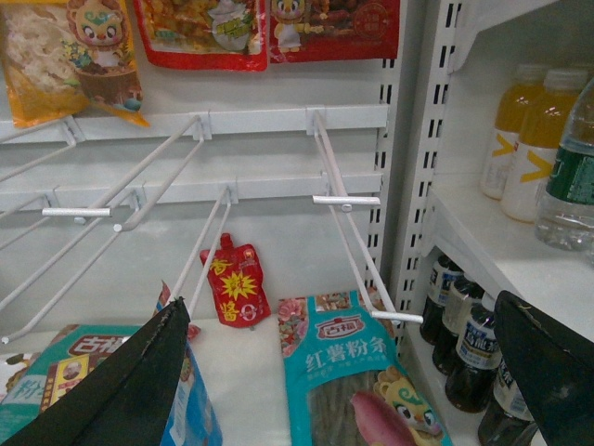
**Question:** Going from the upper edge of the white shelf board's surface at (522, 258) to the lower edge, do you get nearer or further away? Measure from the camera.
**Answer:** nearer

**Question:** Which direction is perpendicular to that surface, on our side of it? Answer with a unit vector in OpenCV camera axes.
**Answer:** x=-0.02, y=-0.88, z=-0.48

